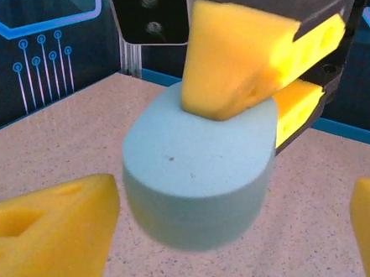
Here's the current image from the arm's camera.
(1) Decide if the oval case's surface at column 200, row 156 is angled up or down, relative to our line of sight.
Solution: up
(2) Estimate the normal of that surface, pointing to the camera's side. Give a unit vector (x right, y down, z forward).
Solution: x=-0.01, y=-0.80, z=-0.60
